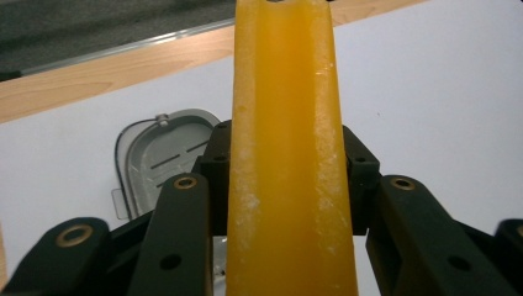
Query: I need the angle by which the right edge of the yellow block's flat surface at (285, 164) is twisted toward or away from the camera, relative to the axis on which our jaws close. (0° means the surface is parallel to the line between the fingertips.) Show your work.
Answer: Normal (right, down, forward): [-0.03, -0.28, -0.96]
Line between the fingertips: [1.00, 0.00, 0.00]
Result: Toward by 2 degrees.
